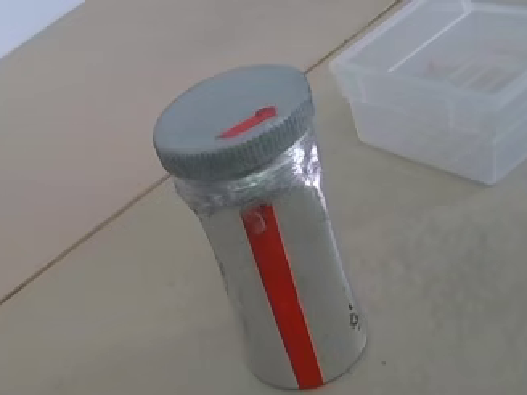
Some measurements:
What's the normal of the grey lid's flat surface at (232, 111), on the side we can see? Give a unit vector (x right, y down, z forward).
(-0.22, -0.74, -0.64)
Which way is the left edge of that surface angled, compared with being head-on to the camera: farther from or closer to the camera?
farther from the camera
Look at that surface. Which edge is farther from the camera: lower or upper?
the upper edge
